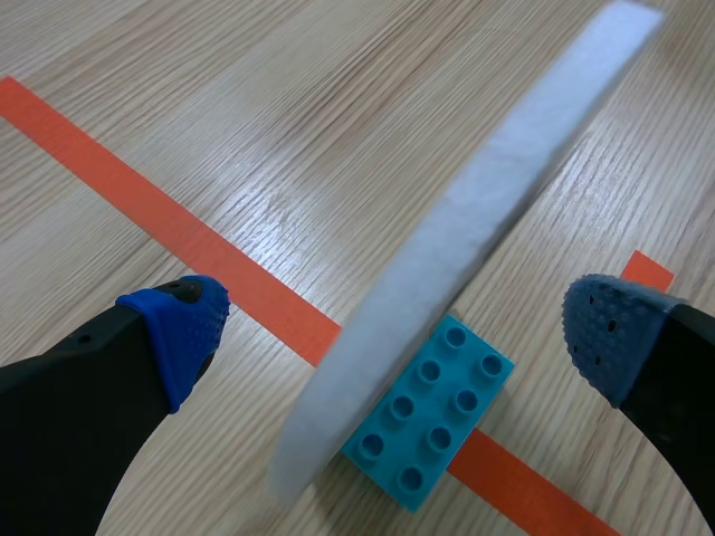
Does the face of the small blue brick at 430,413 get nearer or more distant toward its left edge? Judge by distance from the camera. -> Nearer.
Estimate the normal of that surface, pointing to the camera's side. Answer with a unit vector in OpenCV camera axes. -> [0.09, -0.38, -0.92]
